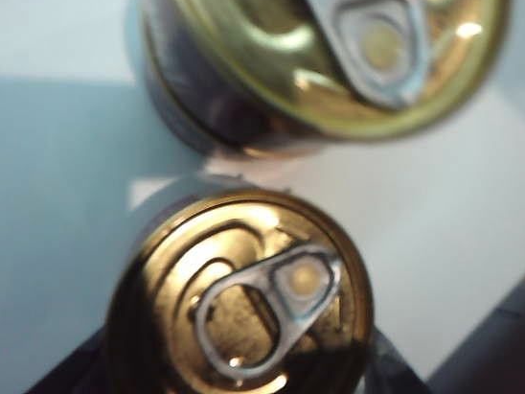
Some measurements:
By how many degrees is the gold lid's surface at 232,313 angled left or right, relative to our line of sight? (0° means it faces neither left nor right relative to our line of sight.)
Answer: 10 deg right
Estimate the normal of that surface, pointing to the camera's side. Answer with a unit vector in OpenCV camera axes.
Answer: (0.23, 0.01, -0.97)
